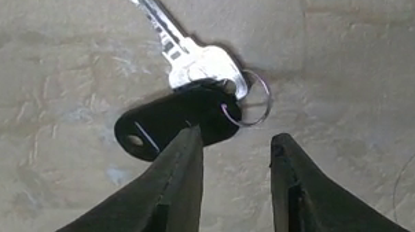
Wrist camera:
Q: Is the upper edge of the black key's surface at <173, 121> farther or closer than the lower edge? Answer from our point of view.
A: closer
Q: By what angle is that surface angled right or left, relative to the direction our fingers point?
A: left by 16°
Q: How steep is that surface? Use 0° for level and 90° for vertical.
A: 4°
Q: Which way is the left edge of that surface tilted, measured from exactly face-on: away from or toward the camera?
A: away
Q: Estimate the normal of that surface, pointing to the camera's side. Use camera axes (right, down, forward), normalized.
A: [-0.32, 0.56, -0.76]
